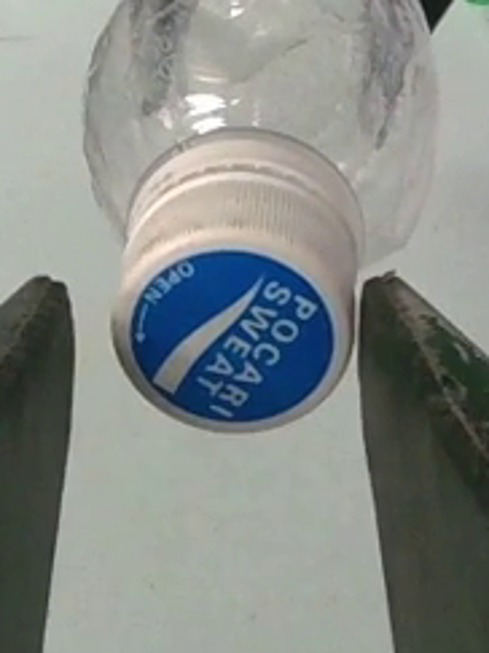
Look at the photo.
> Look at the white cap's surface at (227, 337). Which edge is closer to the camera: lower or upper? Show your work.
Normal (right, down, forward): [-0.04, 0.53, -0.85]
Result: Upper.
